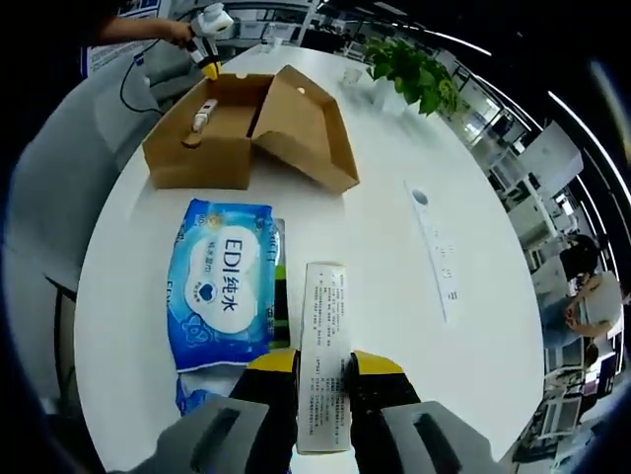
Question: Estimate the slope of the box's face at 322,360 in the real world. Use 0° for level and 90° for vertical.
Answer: 15°.

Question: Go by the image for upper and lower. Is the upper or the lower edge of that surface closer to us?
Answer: Lower.

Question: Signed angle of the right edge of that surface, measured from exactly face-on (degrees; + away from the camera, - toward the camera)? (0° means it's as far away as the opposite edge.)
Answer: 6

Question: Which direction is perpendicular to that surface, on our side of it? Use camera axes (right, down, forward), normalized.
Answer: x=0.08, y=-0.67, z=-0.74

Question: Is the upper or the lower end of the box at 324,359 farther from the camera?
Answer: Upper.

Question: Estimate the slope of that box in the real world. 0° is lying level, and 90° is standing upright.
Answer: 11°.

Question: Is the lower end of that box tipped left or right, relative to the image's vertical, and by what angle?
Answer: 0°.

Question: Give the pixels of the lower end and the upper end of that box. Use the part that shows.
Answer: 324,453 and 323,263

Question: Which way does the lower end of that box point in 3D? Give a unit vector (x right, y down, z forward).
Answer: x=-0.02, y=0.74, z=-0.67

